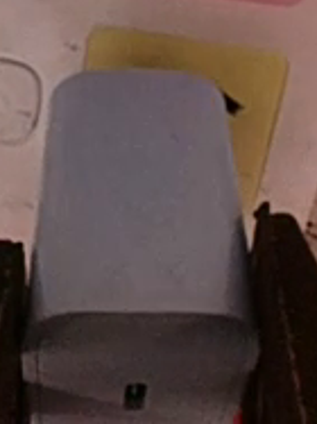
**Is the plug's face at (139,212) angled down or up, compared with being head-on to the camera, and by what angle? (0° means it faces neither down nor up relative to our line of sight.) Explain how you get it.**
Normal (right, down, forward): [0.07, -0.68, -0.73]
Result: up by 43°

